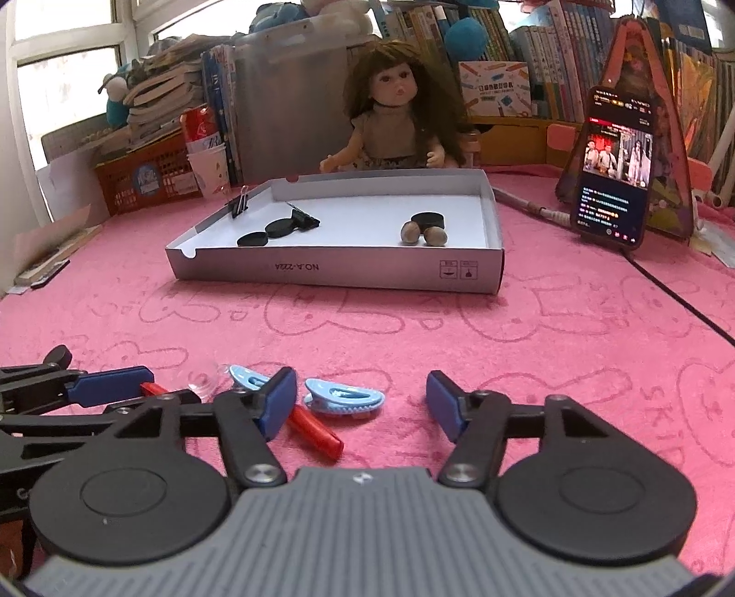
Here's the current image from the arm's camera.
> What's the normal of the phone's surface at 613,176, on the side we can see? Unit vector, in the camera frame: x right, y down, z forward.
x=-0.56, y=0.04, z=-0.82
